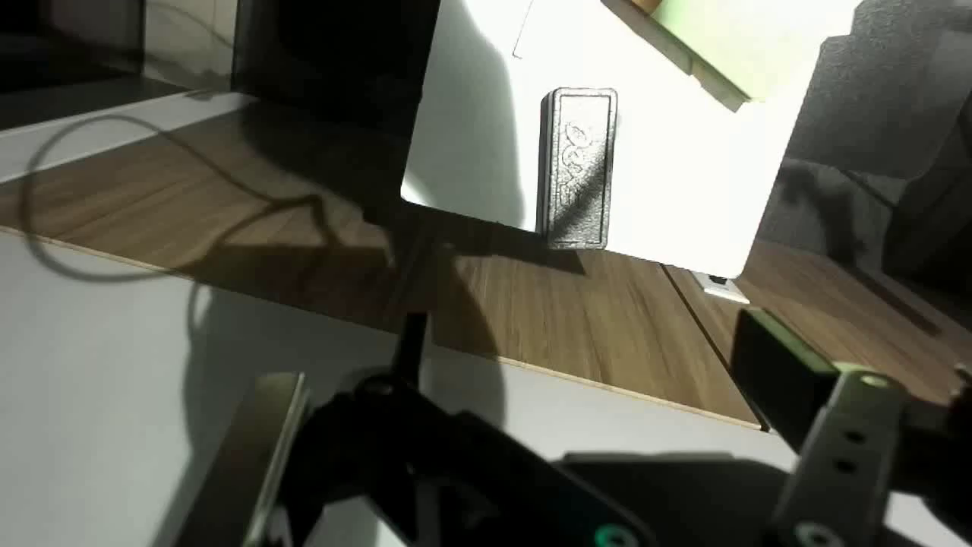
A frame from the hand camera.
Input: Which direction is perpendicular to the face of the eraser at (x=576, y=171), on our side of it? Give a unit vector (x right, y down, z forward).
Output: [-0.03, 0.22, -0.97]
